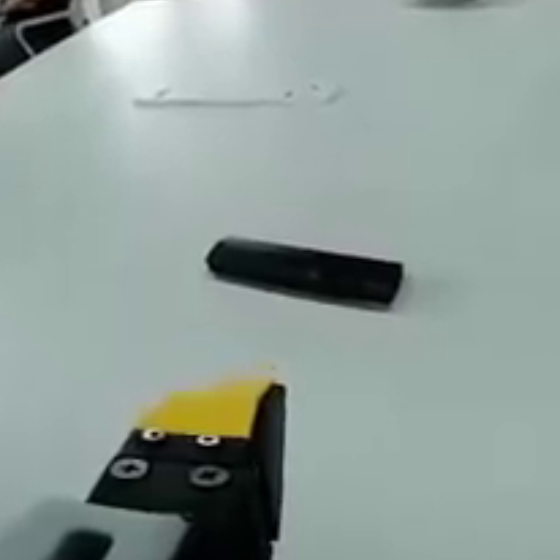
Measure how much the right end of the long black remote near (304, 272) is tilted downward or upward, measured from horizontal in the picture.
down by 9 deg

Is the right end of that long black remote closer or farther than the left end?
closer

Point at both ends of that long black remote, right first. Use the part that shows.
(402, 286) and (208, 254)

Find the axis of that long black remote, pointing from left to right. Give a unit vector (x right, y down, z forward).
(0.88, 0.14, -0.46)

